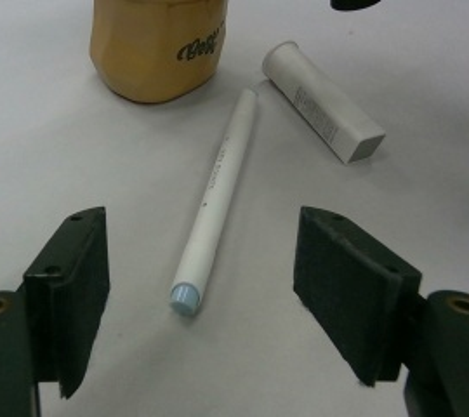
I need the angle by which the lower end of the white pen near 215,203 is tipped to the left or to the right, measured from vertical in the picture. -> 18° left.
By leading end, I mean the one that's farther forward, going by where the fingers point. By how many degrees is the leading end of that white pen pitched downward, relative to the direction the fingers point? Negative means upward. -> -31
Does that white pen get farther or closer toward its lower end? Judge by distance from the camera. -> Closer.
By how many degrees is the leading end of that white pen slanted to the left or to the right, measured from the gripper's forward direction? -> 20° right.
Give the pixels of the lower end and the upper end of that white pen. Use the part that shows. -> 179,313 and 251,89
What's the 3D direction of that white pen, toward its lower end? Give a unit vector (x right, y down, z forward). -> [-0.20, 0.73, -0.66]
